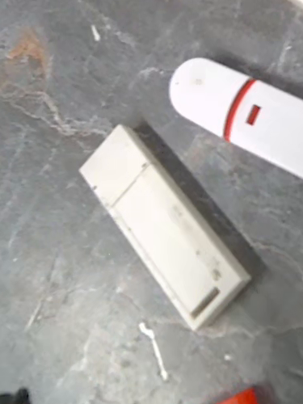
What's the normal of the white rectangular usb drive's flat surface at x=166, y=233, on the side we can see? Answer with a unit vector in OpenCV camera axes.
(-0.51, -0.09, -0.86)
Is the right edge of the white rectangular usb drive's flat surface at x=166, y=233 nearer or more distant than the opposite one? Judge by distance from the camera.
Nearer
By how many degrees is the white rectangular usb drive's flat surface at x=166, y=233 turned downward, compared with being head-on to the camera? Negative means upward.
-3
